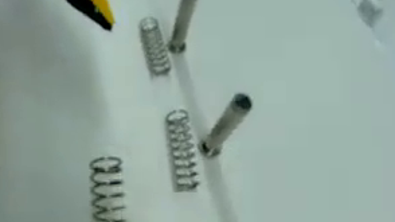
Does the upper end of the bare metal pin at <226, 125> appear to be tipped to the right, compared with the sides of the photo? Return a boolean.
true
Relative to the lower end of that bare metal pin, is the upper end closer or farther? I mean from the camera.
closer
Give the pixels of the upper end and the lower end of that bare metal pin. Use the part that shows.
<247, 95> and <204, 155>
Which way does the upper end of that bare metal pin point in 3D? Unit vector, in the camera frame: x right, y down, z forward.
(0.26, -0.51, -0.82)
